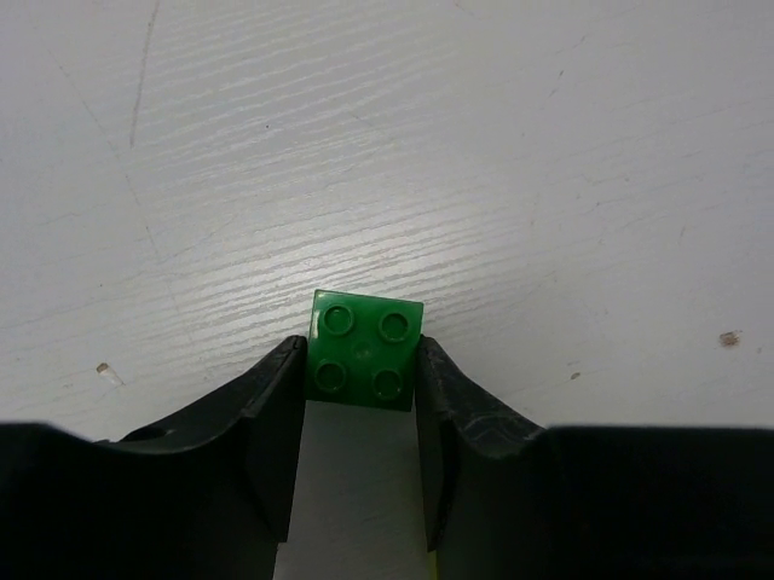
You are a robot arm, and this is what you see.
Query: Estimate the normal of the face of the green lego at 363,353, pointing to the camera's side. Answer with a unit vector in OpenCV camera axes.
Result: x=0.02, y=0.01, z=-1.00
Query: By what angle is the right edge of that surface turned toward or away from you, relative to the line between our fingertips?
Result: 0°
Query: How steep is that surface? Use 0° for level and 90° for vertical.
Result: 6°
